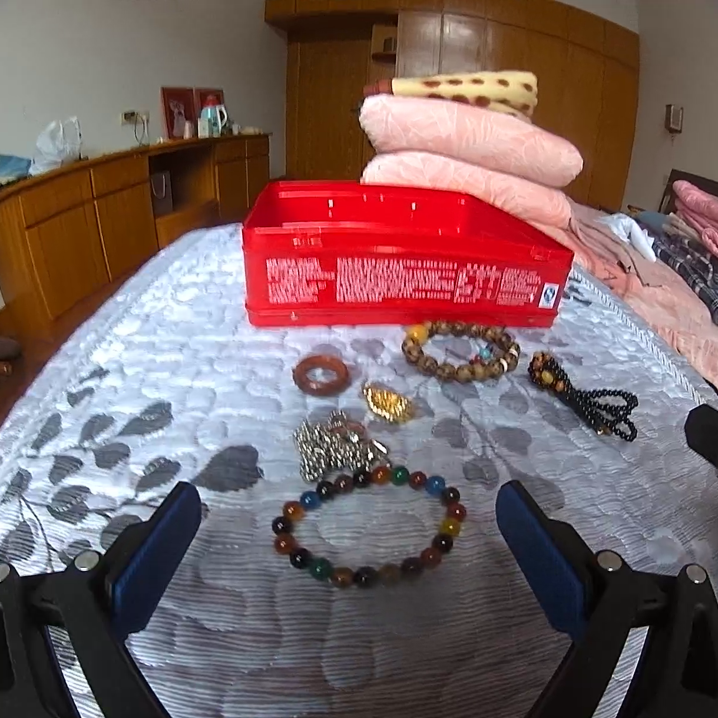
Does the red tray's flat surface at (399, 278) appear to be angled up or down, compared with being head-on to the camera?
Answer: down
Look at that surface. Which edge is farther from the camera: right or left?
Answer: right
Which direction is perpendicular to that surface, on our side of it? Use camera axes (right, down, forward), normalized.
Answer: [0.14, 0.57, -0.81]
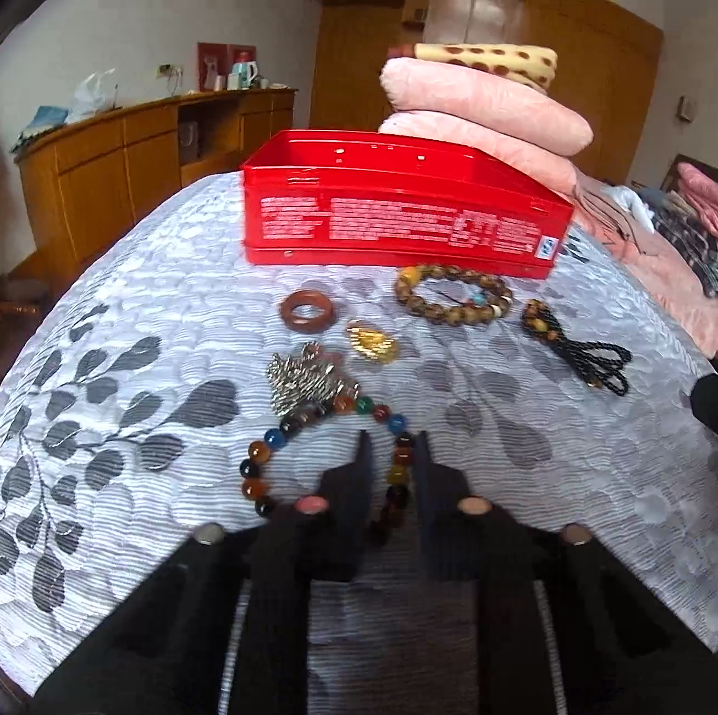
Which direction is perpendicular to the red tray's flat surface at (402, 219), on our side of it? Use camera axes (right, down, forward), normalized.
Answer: [0.10, 0.69, -0.71]
